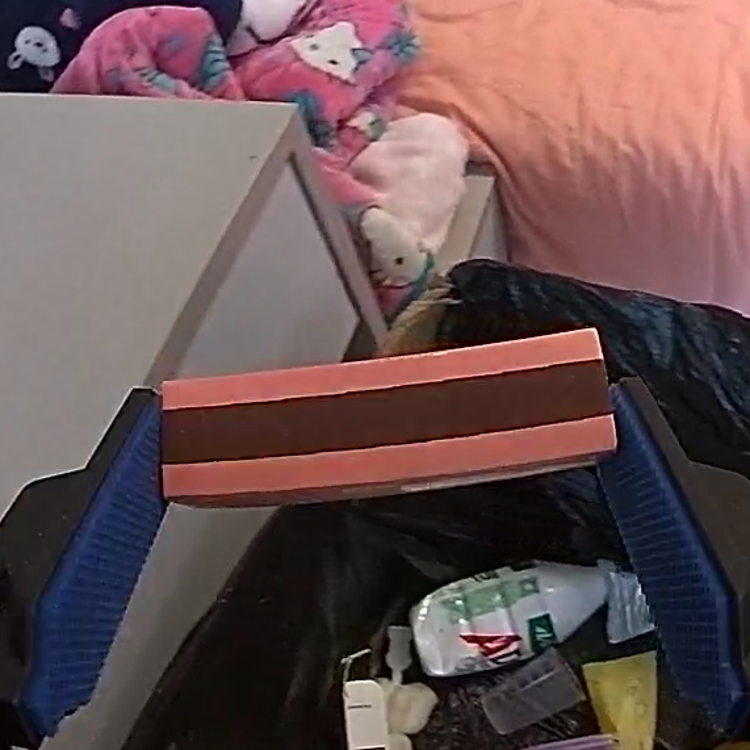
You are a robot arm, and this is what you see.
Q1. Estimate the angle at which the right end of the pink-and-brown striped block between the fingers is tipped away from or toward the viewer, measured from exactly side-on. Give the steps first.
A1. Ends: right <609, 390>; left <159, 453>
Axis, left to right (right, down, forward): x=0.98, y=-0.15, z=-0.10
Result: 6° toward the viewer

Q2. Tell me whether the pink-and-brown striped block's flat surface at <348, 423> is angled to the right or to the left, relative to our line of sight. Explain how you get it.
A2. Normal (right, down, forward): x=-0.13, y=-0.26, z=-0.96
Result: to the left

